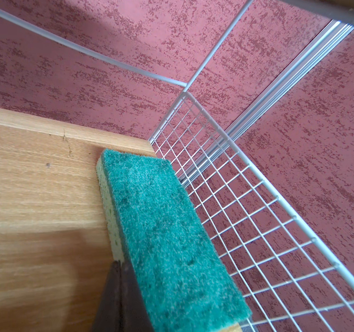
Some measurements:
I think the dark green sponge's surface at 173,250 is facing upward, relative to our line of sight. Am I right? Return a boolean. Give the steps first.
Normal (right, down, forward): x=0.54, y=-0.68, z=-0.49
Result: True
